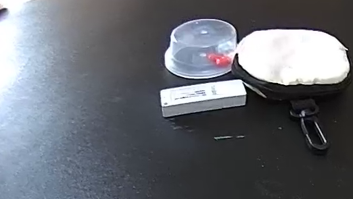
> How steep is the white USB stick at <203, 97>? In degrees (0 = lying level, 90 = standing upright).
1 degree.
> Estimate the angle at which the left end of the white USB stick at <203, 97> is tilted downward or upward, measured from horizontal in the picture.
9 degrees down.
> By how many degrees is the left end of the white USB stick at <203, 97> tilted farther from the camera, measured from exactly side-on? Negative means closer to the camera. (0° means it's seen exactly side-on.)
-6
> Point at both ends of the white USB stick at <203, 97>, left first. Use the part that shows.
<160, 104> and <245, 91>
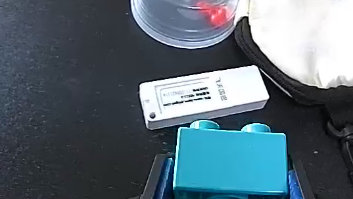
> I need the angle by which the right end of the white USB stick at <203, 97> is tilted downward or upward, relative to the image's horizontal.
10 degrees up.
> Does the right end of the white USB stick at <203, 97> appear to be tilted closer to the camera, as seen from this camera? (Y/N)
N
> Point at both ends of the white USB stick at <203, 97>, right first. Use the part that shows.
<266, 86> and <141, 107>
